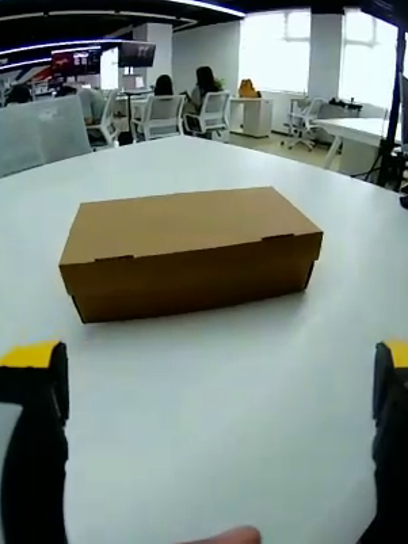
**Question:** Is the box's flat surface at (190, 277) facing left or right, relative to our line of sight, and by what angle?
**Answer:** right by 14 degrees

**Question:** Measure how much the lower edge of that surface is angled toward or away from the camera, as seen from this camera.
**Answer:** away from the camera by 41 degrees

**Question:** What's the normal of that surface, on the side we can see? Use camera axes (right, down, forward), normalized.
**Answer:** (0.22, 0.63, -0.75)

